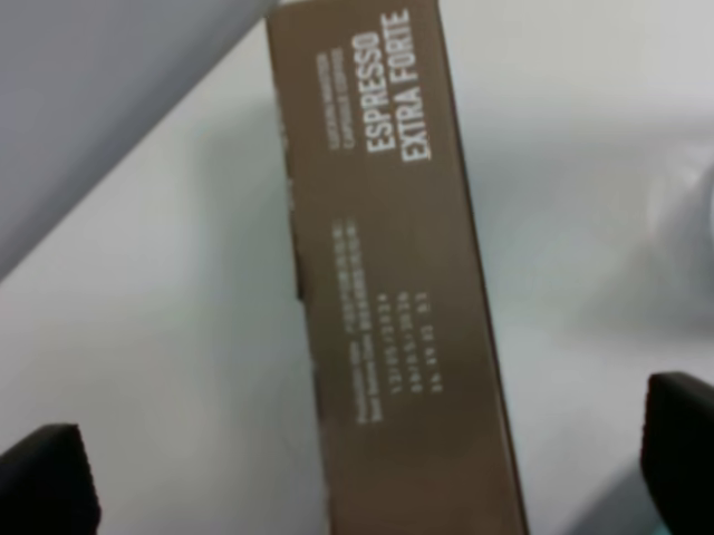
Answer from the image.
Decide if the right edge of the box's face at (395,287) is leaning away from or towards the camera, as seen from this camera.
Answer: towards
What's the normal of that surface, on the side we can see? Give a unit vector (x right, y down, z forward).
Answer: [-0.20, -0.12, -0.97]
